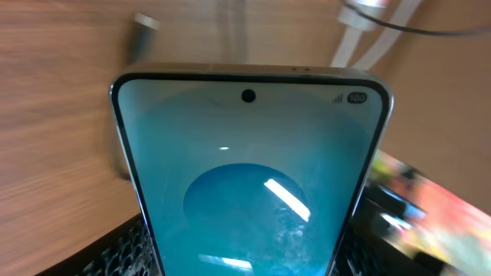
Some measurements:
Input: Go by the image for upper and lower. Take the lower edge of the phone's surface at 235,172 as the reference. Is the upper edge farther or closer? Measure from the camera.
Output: Closer
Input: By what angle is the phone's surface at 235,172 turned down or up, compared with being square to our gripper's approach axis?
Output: Down by 1 degree
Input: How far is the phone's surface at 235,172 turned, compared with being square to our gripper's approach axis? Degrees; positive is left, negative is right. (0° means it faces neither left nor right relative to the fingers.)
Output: 1
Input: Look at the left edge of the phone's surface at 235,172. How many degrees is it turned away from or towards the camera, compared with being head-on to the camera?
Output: Away from the camera by 3 degrees
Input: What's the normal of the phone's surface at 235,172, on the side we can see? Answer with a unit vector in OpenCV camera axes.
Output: [-0.02, 0.45, -0.89]
